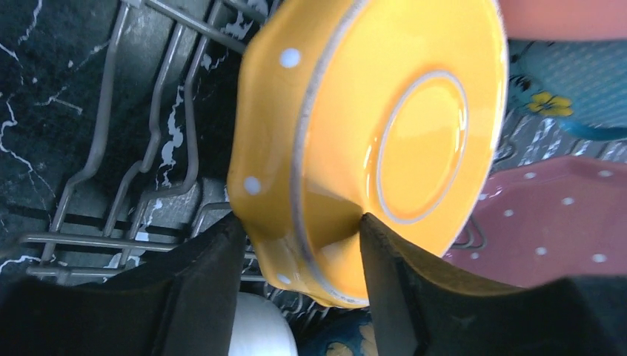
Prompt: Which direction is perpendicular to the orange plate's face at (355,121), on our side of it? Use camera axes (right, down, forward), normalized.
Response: [0.65, 0.31, -0.69]

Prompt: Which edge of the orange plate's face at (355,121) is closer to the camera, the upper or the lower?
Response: the upper edge

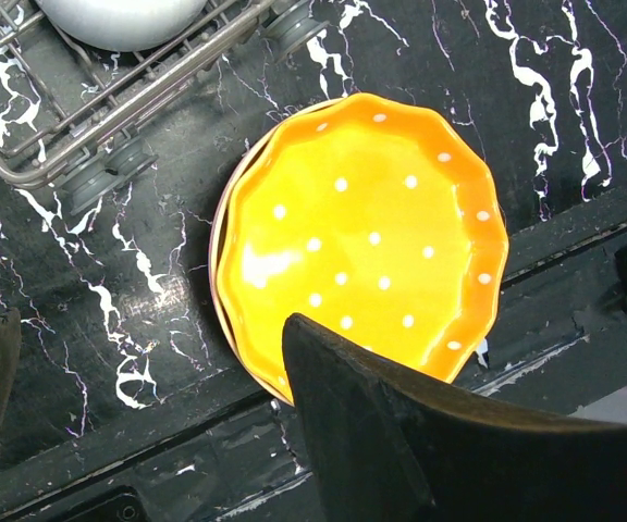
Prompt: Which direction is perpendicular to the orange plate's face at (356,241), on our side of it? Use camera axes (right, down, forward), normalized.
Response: [0.51, 0.07, -0.86]

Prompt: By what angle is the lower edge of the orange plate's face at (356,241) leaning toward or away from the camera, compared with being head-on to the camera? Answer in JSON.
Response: {"direction": "away", "degrees": 2}

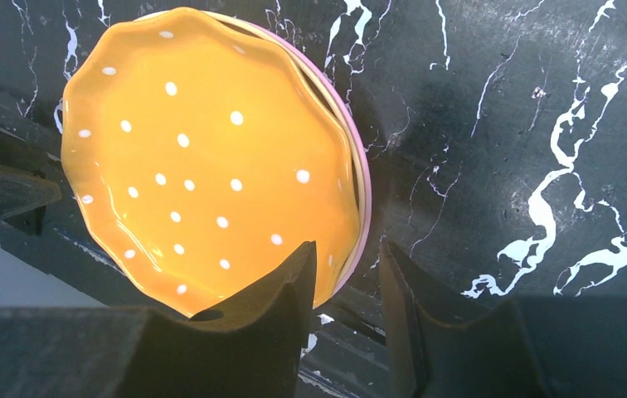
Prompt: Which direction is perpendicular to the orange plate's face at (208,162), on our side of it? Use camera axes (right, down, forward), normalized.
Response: [-0.33, 0.35, -0.88]

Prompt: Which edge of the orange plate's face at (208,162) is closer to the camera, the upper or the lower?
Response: the upper edge

